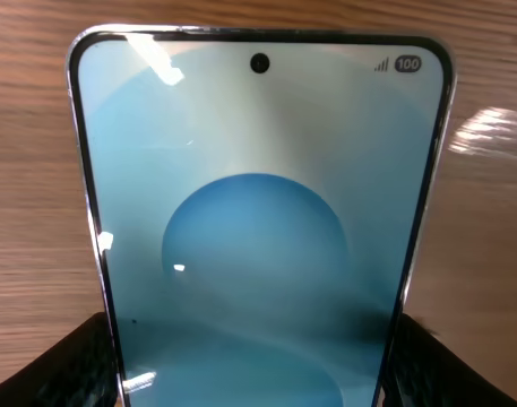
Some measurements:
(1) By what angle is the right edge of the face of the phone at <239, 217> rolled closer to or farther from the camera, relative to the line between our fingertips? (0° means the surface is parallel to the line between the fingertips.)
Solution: 2° farther
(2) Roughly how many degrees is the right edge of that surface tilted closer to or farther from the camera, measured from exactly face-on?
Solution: 1° farther
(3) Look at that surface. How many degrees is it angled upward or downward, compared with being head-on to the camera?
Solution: 22° down
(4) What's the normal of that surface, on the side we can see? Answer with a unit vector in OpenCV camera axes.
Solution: (0.06, 0.34, -0.94)
